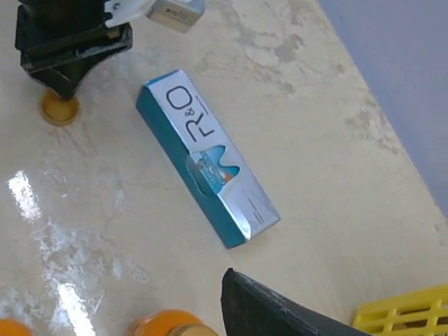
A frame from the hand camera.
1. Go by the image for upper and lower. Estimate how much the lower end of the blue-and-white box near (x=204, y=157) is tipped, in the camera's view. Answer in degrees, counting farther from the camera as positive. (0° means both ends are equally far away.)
-6
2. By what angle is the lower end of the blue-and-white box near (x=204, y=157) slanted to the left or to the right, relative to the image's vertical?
33° right
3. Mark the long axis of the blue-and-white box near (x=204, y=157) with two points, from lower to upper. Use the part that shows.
(x=255, y=236) and (x=153, y=78)
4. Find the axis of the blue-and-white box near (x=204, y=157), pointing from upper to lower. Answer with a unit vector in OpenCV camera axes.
[0.53, 0.84, -0.06]
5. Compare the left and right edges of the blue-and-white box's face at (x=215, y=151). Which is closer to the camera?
Left
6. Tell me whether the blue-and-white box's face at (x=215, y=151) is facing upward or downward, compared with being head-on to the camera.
Up
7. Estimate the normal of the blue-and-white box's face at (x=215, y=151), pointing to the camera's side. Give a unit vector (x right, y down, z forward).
[0.40, -0.33, -0.85]
